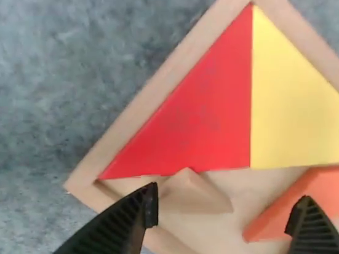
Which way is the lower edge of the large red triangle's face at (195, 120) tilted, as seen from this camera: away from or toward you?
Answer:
Away.
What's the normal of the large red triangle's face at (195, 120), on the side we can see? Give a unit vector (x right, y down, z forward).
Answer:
(0.00, 0.21, -0.98)
